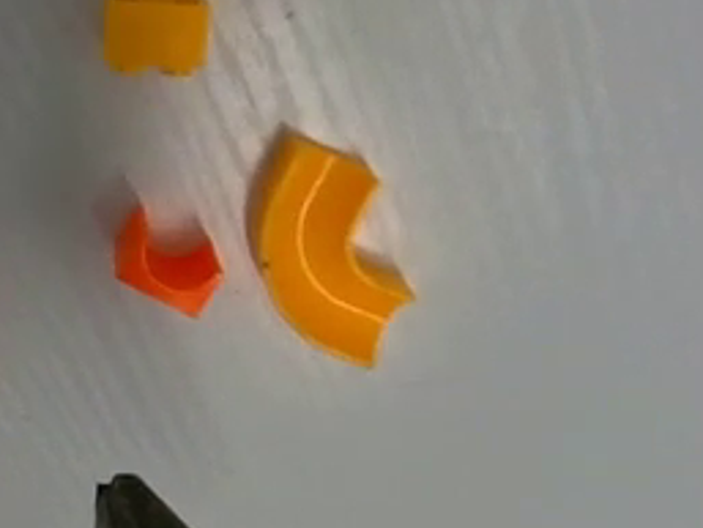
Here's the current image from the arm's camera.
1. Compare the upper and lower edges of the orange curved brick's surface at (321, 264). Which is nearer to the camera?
Upper.
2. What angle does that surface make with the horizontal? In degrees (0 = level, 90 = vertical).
7 degrees.
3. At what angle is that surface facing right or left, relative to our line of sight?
17 degrees right.
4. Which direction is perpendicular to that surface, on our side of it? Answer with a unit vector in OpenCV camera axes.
[0.31, 0.30, -0.90]
